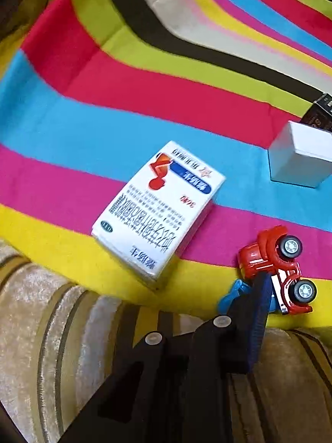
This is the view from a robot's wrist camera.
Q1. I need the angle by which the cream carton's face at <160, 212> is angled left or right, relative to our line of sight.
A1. 0°

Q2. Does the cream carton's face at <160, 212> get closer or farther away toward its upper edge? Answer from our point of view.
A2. Farther away

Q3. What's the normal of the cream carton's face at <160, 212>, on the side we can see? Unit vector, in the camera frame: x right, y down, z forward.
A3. (0.02, -0.38, -0.92)

